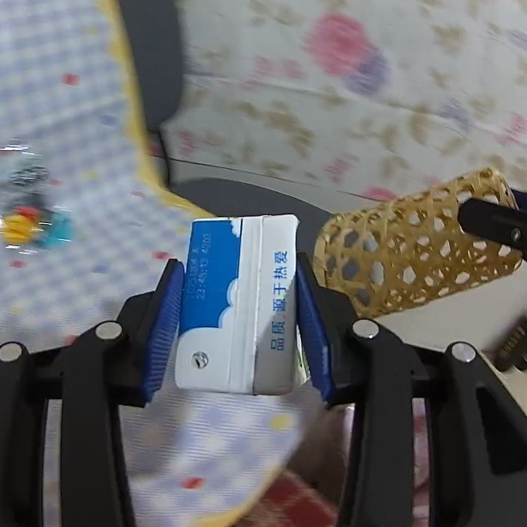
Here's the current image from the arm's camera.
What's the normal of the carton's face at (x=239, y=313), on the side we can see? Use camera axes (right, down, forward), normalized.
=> [-0.07, -0.30, -0.95]
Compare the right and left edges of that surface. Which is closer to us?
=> Right.
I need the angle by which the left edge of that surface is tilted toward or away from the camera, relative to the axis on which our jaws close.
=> Away by 9 deg.
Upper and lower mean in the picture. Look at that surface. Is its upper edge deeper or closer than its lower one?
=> Deeper.
